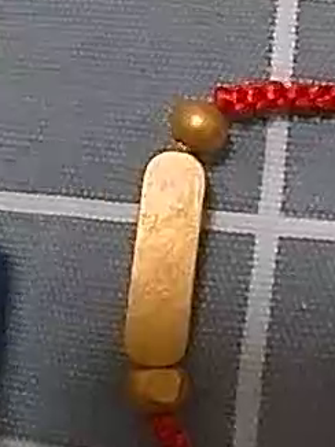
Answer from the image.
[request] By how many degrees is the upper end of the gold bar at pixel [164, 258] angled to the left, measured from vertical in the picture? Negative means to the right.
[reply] -7
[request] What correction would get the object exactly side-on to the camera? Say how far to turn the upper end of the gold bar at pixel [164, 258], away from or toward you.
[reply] Turn it toward me by 8 degrees
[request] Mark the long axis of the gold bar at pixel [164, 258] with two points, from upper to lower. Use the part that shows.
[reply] [178, 148] and [151, 368]
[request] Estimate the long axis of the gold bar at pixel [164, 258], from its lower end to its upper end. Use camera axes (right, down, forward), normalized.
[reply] [0.13, -0.98, 0.18]
